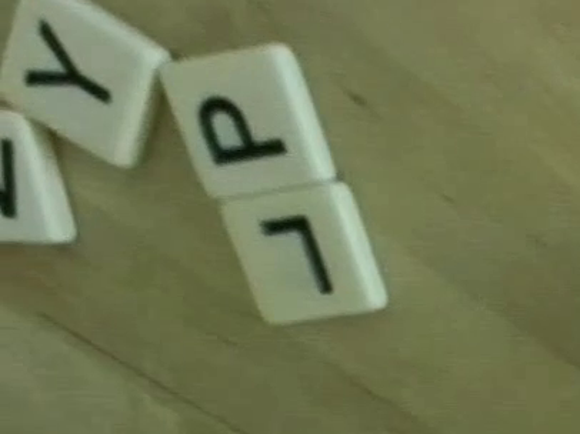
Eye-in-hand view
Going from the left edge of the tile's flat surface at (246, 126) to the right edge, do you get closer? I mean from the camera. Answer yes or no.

yes

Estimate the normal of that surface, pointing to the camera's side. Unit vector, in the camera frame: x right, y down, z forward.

(-0.52, 0.11, -0.84)

